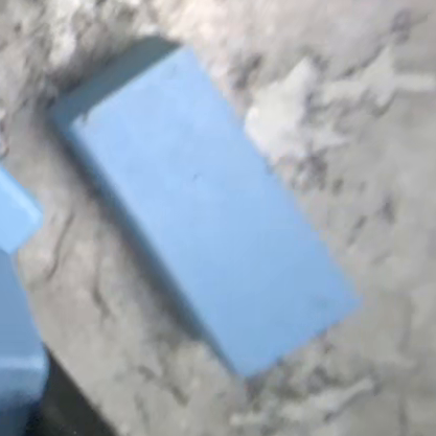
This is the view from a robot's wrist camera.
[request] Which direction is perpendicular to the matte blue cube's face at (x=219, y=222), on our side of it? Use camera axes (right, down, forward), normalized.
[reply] [0.45, 0.31, -0.83]
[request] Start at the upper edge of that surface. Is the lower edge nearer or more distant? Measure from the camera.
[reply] more distant
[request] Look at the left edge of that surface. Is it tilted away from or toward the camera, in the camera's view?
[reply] toward
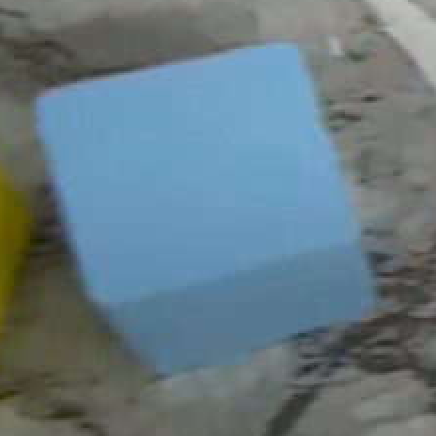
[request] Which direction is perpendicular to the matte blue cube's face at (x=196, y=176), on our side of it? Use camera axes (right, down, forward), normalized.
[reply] [-0.13, -0.31, -0.94]
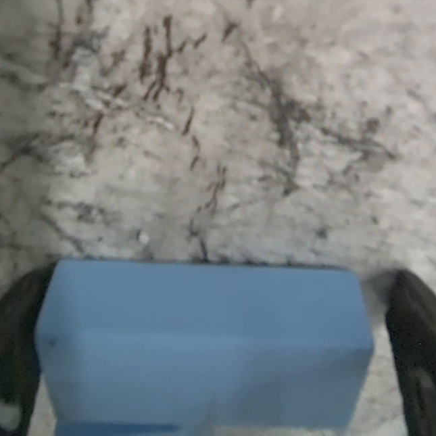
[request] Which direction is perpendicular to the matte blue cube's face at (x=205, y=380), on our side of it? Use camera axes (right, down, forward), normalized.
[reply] [0.01, 0.71, -0.70]
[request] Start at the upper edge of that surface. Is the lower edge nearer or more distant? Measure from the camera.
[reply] more distant
